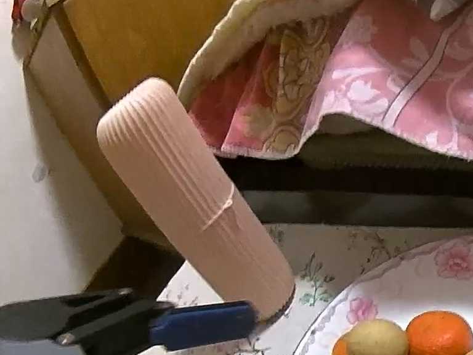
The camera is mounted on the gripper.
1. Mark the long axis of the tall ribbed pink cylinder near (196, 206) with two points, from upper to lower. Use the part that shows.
(121, 99) and (281, 308)
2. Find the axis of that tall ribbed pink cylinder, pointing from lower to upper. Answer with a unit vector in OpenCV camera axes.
x=-0.56, y=-0.75, z=-0.36
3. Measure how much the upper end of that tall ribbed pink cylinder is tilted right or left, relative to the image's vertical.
left by 38°
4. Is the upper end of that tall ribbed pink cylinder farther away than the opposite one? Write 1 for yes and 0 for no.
0
